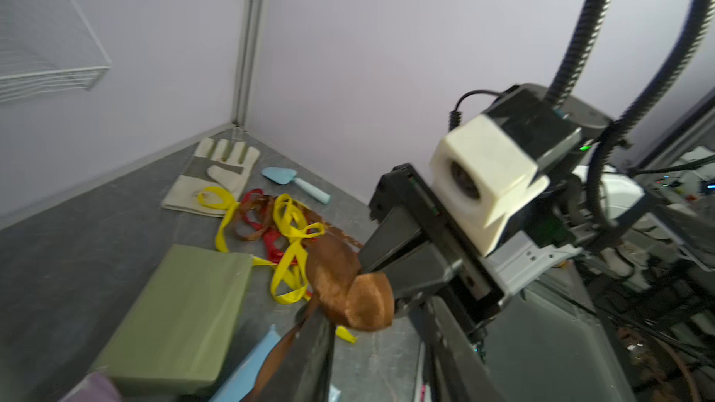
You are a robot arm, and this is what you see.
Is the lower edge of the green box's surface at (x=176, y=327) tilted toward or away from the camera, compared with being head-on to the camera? toward
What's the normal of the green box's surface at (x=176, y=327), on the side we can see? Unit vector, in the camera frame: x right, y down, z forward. [0.33, -0.68, -0.66]
